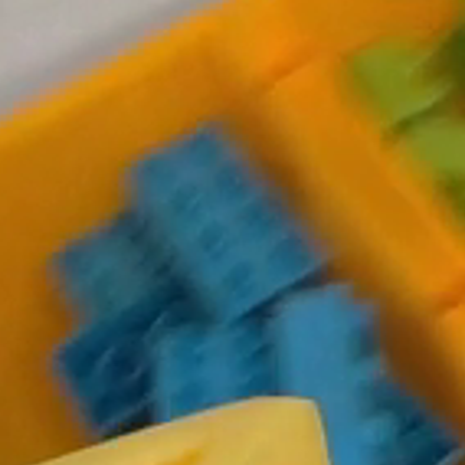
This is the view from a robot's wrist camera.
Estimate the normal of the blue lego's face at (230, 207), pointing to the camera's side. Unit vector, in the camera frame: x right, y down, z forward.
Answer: [-0.23, -0.48, -0.85]
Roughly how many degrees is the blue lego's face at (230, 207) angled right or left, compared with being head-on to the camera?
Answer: 15° left
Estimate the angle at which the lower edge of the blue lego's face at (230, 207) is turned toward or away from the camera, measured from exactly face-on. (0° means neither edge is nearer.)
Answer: 31° toward the camera
